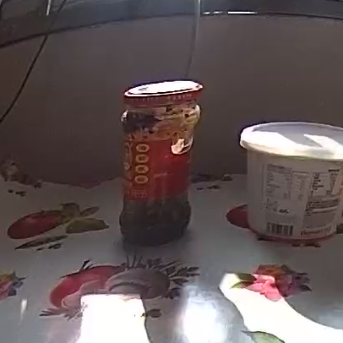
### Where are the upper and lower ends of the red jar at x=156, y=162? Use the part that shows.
x=164, y=81 and x=155, y=244

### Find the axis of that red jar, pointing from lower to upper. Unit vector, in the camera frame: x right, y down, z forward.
[-0.02, -0.95, -0.30]

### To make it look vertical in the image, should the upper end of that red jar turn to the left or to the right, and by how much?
Turn it 3° left

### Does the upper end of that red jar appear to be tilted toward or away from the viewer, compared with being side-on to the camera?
Toward

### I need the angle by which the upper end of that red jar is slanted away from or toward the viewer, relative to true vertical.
0°

